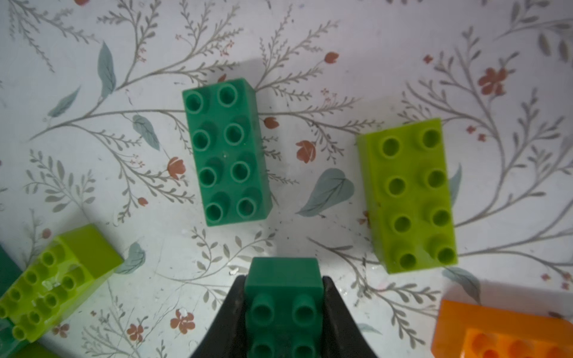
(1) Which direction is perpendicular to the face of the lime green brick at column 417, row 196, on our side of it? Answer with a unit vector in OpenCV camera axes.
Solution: [-0.11, 0.13, -0.98]
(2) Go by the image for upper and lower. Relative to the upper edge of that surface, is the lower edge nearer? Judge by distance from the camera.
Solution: nope
